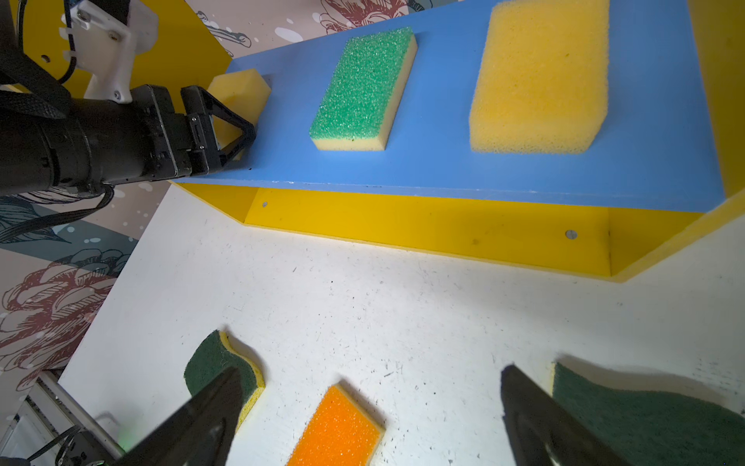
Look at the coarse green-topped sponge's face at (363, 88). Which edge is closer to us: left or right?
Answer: Right.
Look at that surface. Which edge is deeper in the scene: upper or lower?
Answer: Upper.
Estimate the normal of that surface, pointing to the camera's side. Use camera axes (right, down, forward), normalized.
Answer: x=-0.35, y=-0.38, z=-0.86
